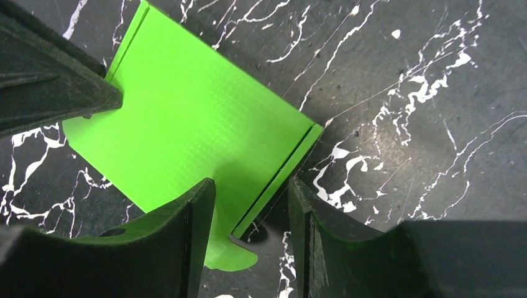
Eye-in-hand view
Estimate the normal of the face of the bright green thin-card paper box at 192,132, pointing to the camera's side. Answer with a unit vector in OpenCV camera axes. x=-0.22, y=0.07, z=-0.97
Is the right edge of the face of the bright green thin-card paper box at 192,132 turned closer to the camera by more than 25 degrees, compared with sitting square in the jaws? no
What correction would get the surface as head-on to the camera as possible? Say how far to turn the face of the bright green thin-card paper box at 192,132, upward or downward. turn it 1 degree up
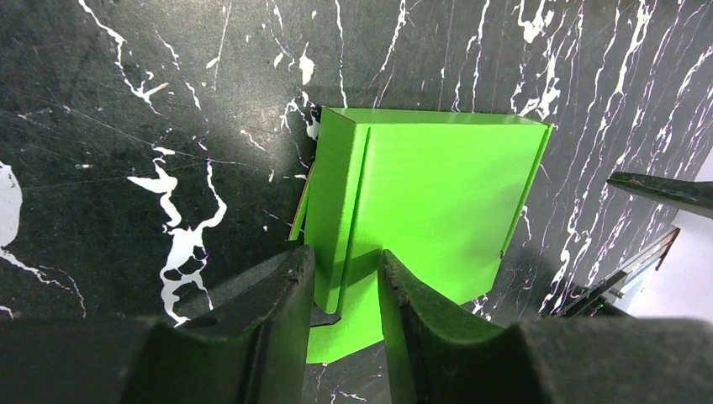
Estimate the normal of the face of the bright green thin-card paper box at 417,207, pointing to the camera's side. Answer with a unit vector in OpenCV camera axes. x=0.57, y=0.39, z=-0.72
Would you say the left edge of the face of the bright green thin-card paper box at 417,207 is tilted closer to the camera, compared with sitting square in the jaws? yes
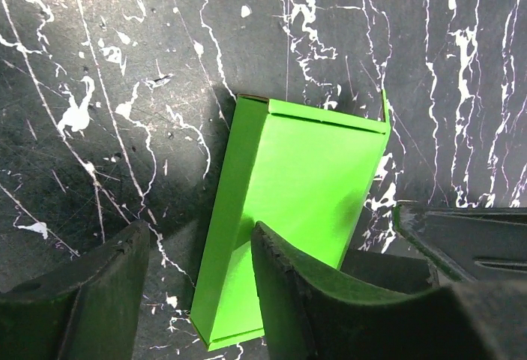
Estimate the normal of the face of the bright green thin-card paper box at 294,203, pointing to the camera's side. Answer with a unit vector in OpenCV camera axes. x=0.59, y=0.35, z=-0.73
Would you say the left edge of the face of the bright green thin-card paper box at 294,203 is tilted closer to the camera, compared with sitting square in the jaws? yes
